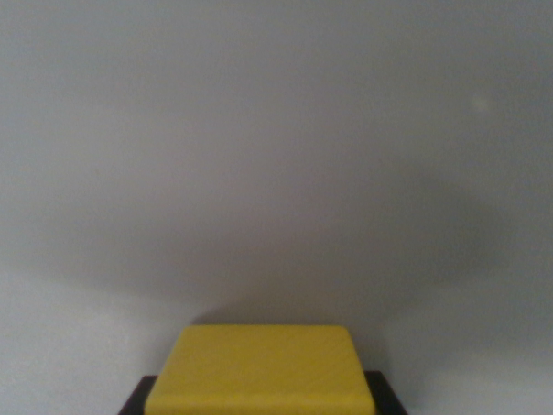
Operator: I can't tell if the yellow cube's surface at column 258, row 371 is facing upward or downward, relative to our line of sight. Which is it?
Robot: Up.
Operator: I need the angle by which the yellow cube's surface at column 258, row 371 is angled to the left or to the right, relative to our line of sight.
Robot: 1° right.
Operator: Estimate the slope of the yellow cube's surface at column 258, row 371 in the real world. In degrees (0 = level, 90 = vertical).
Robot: 86°.
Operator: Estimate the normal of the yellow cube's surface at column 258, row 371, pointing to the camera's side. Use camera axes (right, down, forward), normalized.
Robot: [0.01, -0.98, -0.19]
